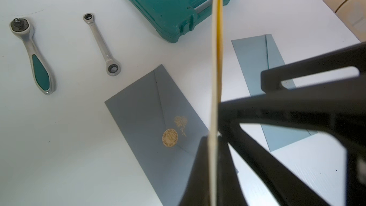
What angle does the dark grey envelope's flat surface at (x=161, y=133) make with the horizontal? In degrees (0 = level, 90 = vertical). 1°
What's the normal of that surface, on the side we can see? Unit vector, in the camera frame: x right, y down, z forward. (0.06, -0.23, -0.97)
